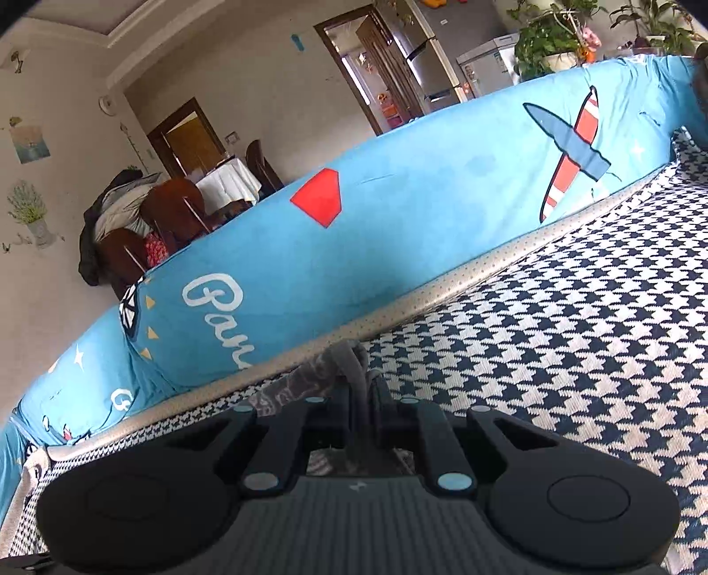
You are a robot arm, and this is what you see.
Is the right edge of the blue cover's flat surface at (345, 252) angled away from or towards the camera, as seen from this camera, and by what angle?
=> Towards the camera by 8 degrees
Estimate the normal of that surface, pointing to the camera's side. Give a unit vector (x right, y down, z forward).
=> x=-0.11, y=0.16, z=-0.98
